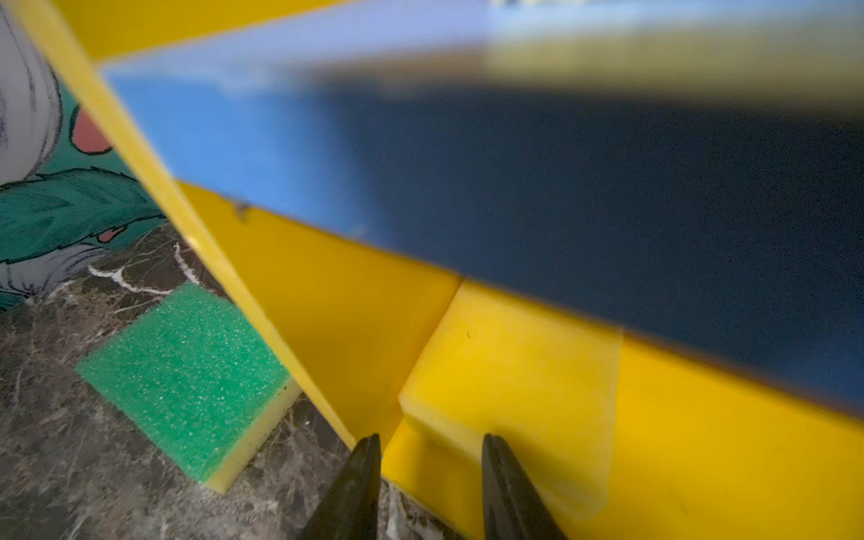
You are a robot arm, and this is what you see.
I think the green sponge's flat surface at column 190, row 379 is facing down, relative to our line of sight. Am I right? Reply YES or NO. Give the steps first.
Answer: Normal (right, down, forward): [-0.09, -0.72, -0.69]
Result: NO
